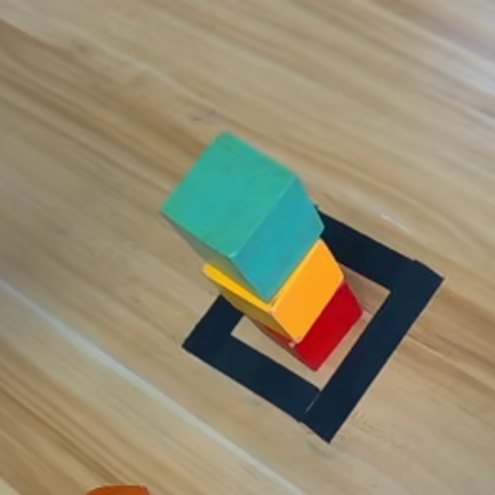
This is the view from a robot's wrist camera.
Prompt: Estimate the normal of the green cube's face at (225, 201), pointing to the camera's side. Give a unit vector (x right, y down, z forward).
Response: [-0.37, -0.43, -0.83]

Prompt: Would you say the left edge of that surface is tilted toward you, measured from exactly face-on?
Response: No.

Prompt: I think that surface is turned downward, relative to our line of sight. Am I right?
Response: No.

